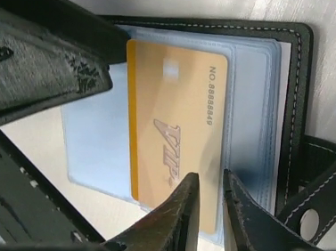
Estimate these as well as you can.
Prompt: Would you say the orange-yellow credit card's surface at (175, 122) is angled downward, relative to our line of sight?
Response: yes

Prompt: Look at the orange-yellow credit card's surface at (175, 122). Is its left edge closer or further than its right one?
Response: further

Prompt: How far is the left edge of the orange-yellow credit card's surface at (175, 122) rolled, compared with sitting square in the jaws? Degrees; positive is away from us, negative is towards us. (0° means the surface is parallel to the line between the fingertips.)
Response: 34

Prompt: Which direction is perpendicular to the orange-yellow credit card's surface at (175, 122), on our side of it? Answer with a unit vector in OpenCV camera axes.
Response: [-0.67, 0.23, -0.71]

